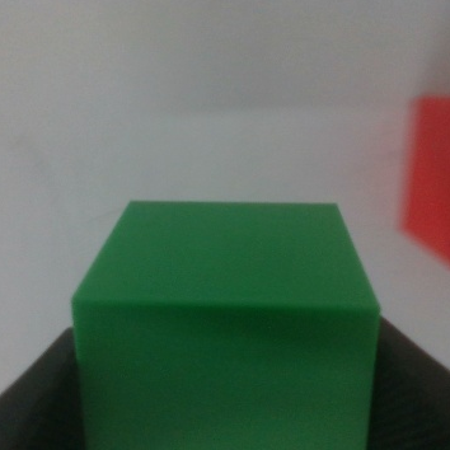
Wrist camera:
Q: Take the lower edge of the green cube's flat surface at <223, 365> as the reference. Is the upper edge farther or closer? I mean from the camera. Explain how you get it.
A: Normal (right, down, forward): x=0.02, y=0.22, z=-0.97
Result: Closer
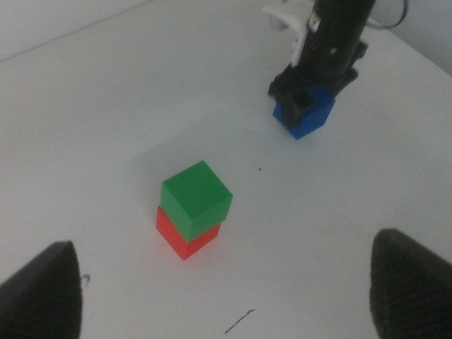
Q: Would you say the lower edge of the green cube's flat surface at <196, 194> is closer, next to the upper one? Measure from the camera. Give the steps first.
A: Normal (right, down, forward): x=0.16, y=-0.50, z=-0.85
Result: Yep
